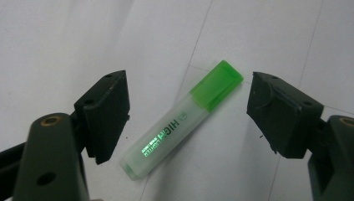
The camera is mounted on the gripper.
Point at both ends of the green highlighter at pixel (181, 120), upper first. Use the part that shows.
(233, 67) and (127, 174)

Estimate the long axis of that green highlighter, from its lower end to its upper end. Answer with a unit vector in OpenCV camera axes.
(0.71, -0.71, 0.04)

